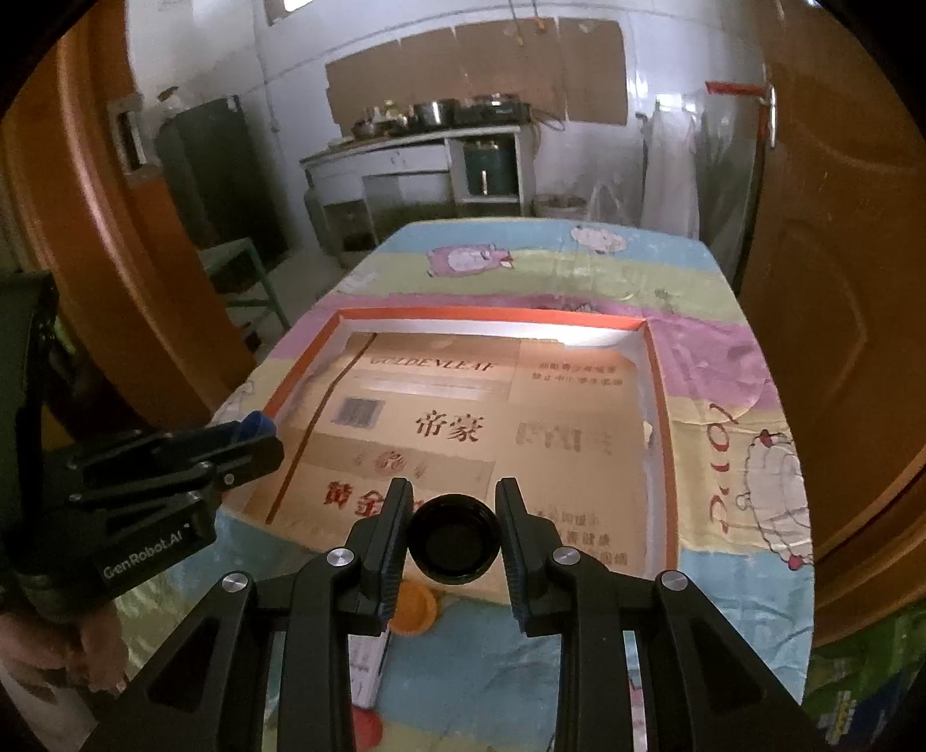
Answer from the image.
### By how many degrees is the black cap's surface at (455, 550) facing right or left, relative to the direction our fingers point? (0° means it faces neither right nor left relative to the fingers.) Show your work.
Normal (right, down, forward): [0.00, -0.38, -0.93]
Fingers: [-0.02, -0.20, 0.98]
Result: 2° left

